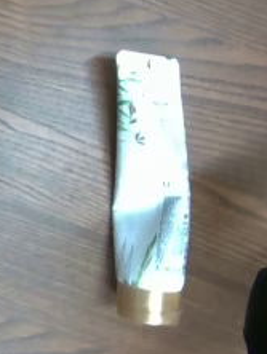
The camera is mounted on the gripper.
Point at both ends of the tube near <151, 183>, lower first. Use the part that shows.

<151, 324> and <150, 50>

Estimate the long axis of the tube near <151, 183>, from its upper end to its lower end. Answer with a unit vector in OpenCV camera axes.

(-0.01, 1.00, 0.02)

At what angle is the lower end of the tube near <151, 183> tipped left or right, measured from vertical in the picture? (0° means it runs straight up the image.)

0°.

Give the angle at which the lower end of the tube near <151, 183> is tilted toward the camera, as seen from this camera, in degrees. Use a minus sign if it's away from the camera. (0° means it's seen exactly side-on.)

-2

